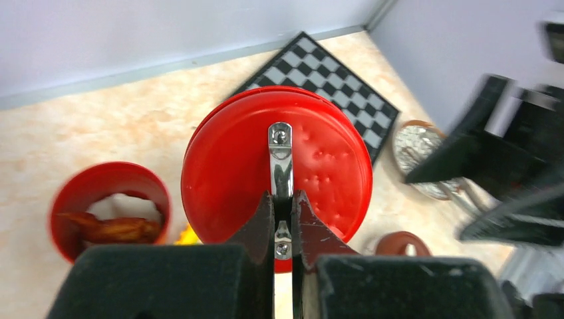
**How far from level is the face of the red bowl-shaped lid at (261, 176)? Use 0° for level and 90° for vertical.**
38 deg

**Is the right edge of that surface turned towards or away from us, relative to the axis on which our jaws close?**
Away

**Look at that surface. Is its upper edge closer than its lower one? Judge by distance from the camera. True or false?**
True

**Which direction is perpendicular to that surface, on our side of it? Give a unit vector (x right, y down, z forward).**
(0.16, 0.19, -0.97)

